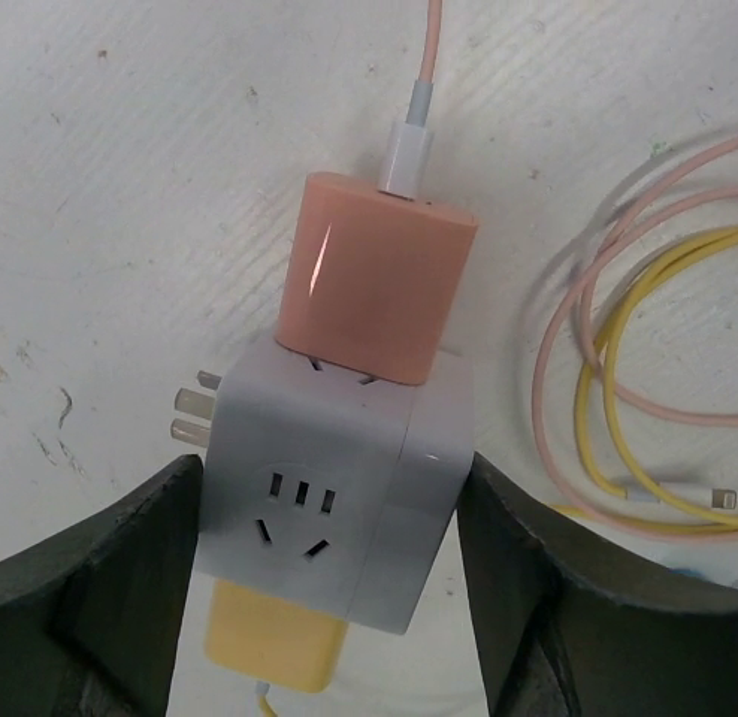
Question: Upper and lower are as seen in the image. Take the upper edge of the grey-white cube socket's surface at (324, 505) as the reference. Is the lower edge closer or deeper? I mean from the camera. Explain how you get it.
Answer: Normal (right, down, forward): (-0.08, 0.29, -0.95)
Result: Deeper.

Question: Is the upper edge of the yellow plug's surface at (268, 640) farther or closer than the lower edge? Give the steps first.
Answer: Normal (right, down, forward): (-0.08, 0.31, -0.95)
Result: Closer.

